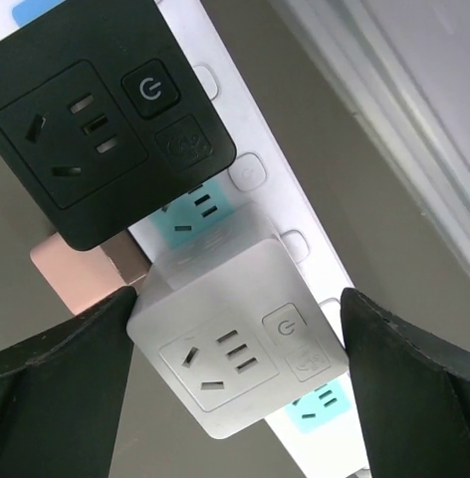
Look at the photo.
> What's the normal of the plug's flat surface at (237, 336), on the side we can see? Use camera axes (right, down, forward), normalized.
x=0.09, y=0.30, z=-0.95
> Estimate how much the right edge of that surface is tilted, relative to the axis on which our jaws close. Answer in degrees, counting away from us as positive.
7
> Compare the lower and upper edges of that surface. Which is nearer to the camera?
the upper edge
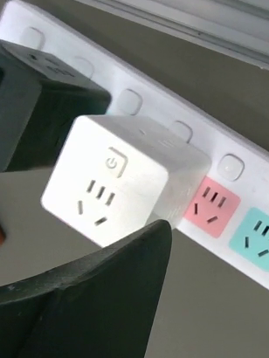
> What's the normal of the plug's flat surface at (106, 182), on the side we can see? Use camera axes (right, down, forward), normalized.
x=-0.53, y=0.15, z=-0.84
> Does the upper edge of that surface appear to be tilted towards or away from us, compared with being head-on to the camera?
towards us
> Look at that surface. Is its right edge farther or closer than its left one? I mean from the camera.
closer
